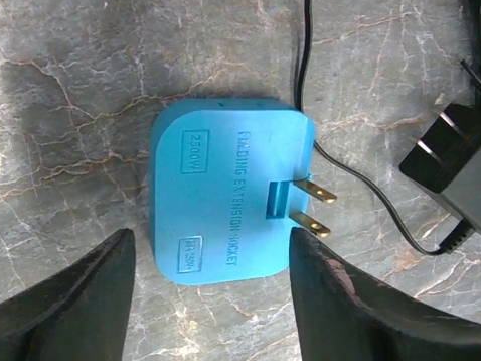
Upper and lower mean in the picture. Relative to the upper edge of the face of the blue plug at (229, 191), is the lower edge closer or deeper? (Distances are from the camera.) Deeper.
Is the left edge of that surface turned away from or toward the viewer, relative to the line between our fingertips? Toward.
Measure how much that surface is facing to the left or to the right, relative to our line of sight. 18 deg right.
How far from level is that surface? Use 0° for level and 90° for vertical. 2 deg.
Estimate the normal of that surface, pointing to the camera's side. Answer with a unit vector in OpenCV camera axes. (0.30, 0.39, -0.87)
